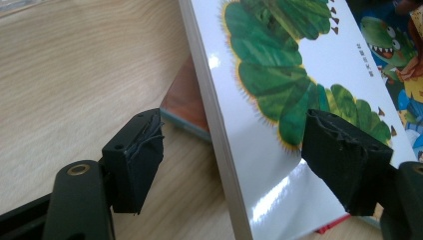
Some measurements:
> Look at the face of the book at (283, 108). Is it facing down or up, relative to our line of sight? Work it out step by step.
Normal (right, down, forward): [0.35, -0.27, -0.90]
Result: up
